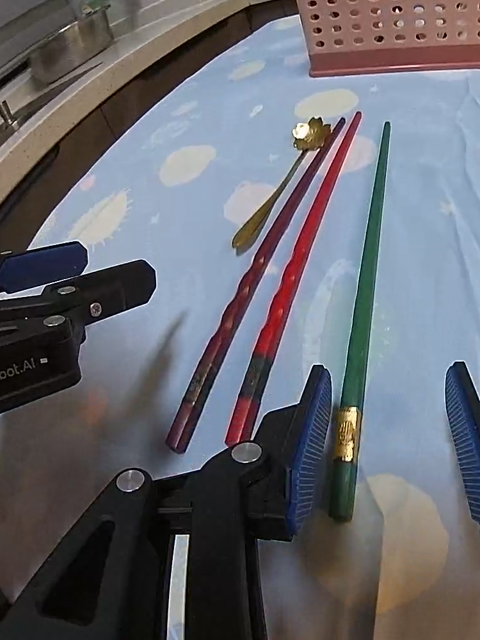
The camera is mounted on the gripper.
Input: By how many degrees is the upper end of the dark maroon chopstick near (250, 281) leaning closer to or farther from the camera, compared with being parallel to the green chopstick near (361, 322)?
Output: 5 degrees closer
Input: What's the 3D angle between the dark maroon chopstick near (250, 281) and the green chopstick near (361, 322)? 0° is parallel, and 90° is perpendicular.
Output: 8 degrees
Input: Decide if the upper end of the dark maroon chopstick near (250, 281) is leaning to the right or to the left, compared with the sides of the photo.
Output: Right
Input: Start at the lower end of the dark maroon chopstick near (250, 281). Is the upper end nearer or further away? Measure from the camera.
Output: Further away
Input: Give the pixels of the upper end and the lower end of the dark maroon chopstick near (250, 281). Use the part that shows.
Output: (343, 119) and (173, 451)
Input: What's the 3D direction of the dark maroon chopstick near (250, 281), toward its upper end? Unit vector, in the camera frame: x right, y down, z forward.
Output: (0.40, -0.82, 0.41)
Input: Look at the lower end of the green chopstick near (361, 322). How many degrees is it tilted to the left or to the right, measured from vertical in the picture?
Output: 7 degrees left
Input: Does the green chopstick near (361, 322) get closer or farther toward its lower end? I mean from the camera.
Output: Closer
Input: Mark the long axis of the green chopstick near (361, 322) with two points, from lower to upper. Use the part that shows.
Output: (337, 522) and (388, 122)
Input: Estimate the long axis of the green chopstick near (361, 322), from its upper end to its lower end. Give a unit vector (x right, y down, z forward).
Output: (-0.28, 0.82, -0.50)
